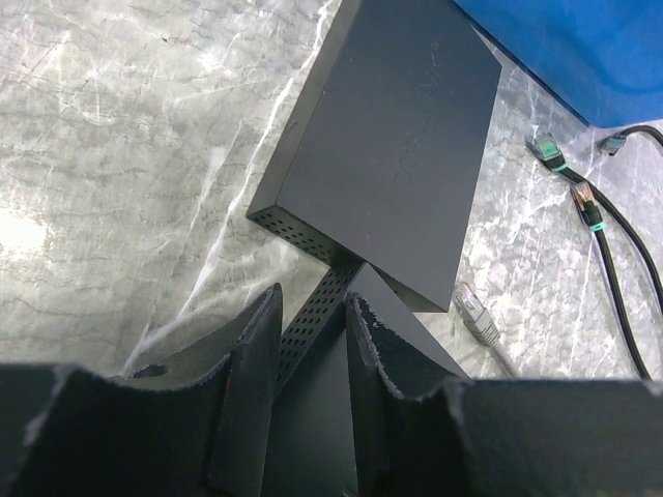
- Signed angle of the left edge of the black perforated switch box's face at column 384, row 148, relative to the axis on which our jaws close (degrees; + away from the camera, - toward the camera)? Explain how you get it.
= Normal (right, down, forward): (0.59, -0.13, -0.80)
Line between the fingertips: (1.00, 0.01, 0.00)
Result: -36
